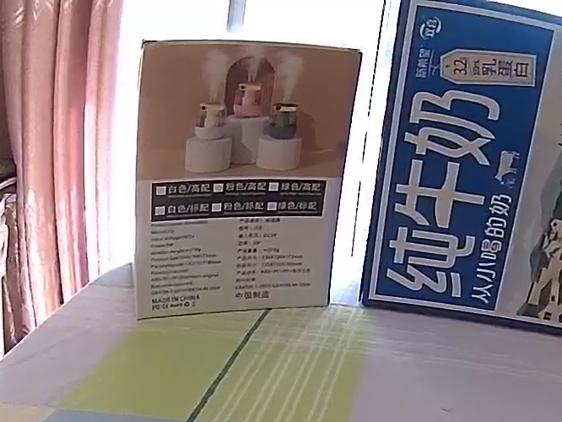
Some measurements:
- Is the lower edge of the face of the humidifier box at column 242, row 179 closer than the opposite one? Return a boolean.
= False
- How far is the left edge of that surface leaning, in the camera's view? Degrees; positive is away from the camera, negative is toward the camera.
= -7
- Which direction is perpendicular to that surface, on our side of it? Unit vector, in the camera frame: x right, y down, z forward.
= x=0.18, y=0.22, z=-0.96
